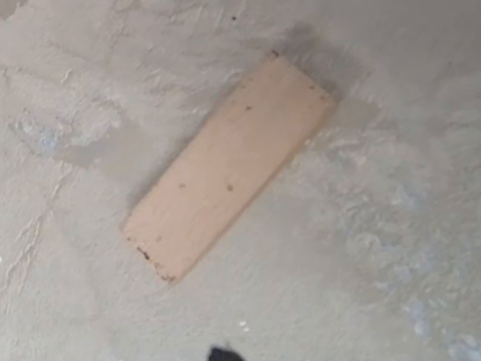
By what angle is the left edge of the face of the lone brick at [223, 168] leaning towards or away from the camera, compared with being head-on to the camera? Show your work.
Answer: Normal (right, down, forward): x=-0.11, y=0.03, z=-0.99
Result: Away by 7 degrees.
